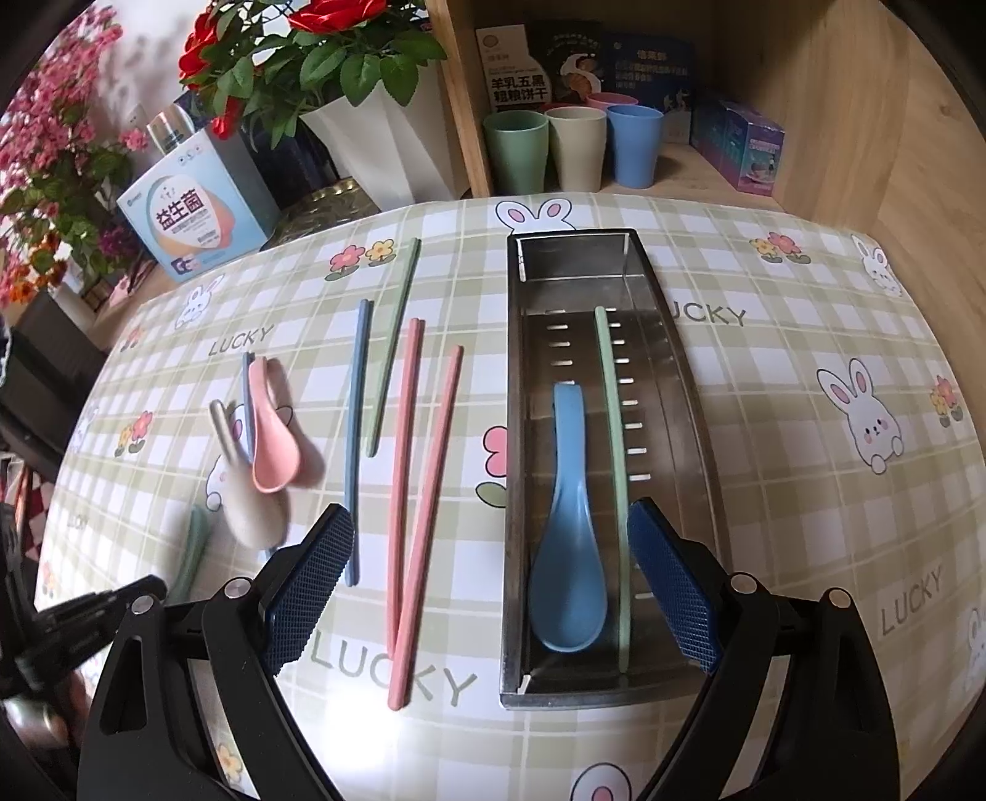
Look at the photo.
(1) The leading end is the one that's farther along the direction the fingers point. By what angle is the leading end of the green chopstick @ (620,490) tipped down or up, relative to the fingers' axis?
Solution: 44 deg up
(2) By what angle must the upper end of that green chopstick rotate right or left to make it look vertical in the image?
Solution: turn it 4 deg right
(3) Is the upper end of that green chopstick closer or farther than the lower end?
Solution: farther
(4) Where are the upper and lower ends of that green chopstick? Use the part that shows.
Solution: (598,306) and (622,673)
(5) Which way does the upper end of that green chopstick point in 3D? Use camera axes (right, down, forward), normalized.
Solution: [0.06, -0.84, 0.54]
